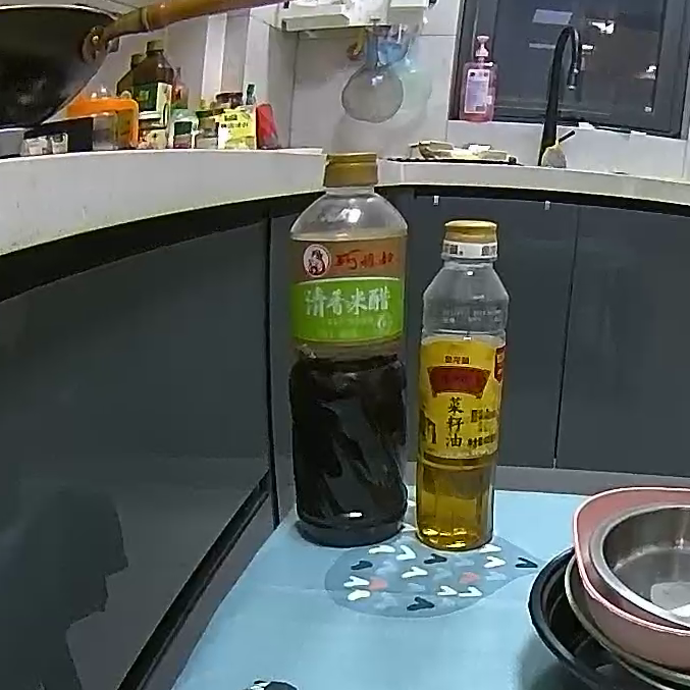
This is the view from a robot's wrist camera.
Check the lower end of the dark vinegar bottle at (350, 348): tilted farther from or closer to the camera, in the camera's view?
farther

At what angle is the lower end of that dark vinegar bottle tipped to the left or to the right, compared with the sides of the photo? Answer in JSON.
{"direction": "none", "degrees": 0}

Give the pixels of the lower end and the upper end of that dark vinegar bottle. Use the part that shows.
(357, 545) and (354, 153)

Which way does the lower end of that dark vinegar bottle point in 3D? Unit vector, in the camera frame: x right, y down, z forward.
(0.03, 0.98, 0.21)

